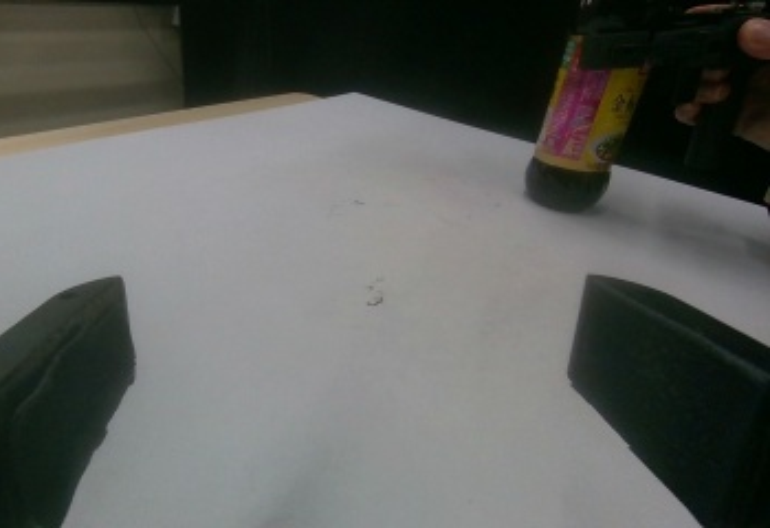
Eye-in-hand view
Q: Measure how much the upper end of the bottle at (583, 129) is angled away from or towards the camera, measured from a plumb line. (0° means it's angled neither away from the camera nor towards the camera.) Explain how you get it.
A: Ends: upper (615, 39); lower (555, 209)
Axis, lower to upper (right, down, forward): [0.17, -0.89, -0.43]
Up: [0.20, -0.84, -0.50]
Result: 4° away from the camera
